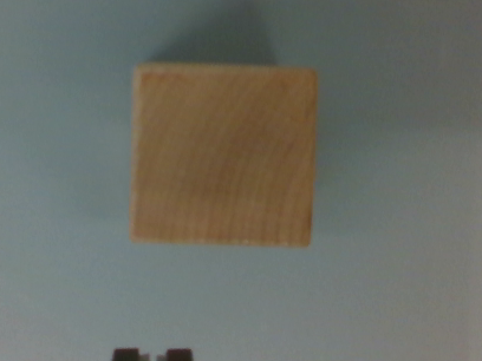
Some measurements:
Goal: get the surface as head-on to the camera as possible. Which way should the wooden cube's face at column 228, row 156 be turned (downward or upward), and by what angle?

Turn it upward by 6 deg.

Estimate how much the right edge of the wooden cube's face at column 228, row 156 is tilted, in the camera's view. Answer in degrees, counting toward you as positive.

-7

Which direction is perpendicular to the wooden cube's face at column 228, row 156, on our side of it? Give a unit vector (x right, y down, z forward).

x=0.14, y=0.14, z=-0.98

